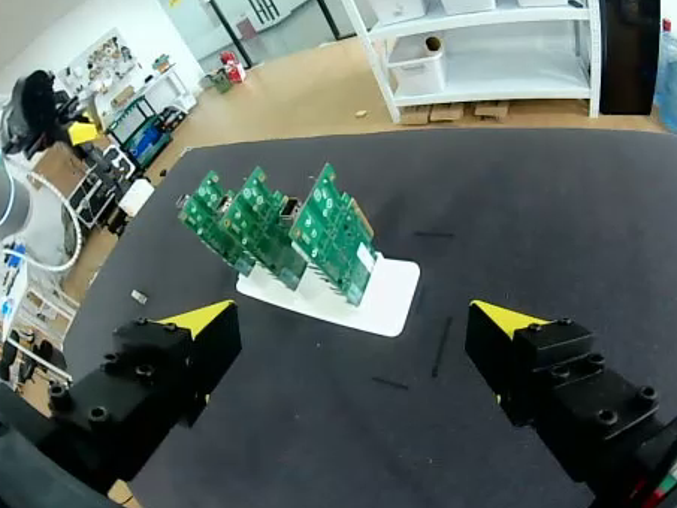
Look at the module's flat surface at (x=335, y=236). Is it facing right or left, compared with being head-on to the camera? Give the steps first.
Normal (right, down, forward): (0.82, 0.15, -0.55)
Result: Right.
